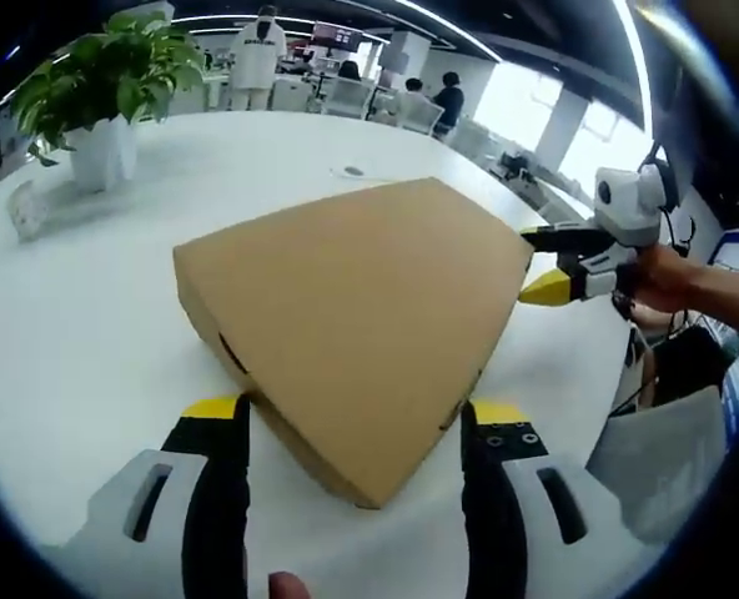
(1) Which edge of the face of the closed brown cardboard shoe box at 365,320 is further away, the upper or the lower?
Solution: Upper.
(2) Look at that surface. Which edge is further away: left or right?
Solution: Right.
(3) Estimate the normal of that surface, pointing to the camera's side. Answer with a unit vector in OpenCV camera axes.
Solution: [0.30, -0.62, -0.72]
